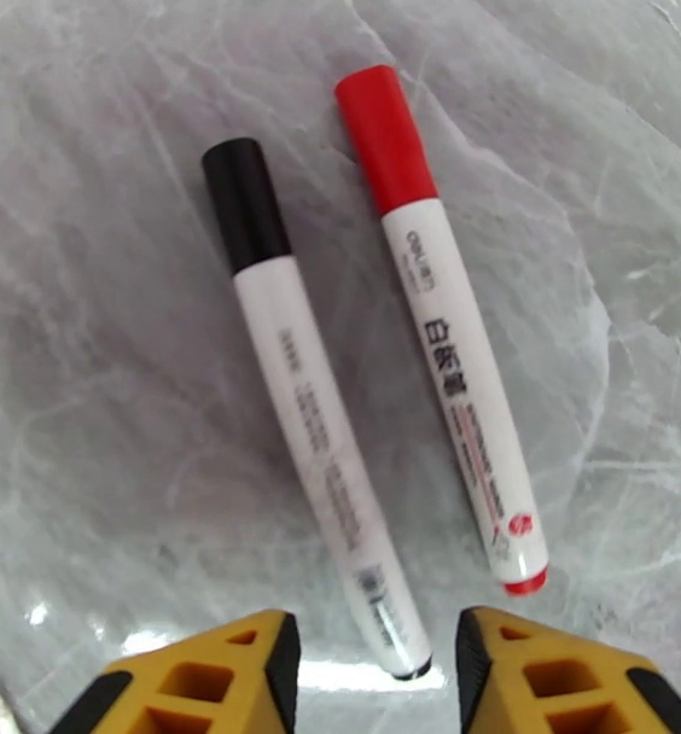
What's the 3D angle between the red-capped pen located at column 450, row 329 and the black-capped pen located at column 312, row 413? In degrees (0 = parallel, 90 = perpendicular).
1 degree
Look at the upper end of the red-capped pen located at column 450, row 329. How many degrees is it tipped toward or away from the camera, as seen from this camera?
4 degrees toward
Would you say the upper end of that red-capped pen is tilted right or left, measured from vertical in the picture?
Left
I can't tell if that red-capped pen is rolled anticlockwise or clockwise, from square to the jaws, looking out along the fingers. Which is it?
Anticlockwise
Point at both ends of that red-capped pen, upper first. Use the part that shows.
column 356, row 71 and column 528, row 595
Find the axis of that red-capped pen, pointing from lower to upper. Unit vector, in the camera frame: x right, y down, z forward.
x=-0.33, y=-0.94, z=-0.05
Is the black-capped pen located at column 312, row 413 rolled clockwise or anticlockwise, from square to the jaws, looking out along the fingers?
Anticlockwise
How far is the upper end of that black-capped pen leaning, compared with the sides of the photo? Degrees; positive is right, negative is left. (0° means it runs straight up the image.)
-19
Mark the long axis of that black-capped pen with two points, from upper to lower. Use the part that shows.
column 228, row 140 and column 413, row 679
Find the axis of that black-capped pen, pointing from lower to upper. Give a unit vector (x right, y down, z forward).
x=-0.31, y=-0.95, z=-0.05
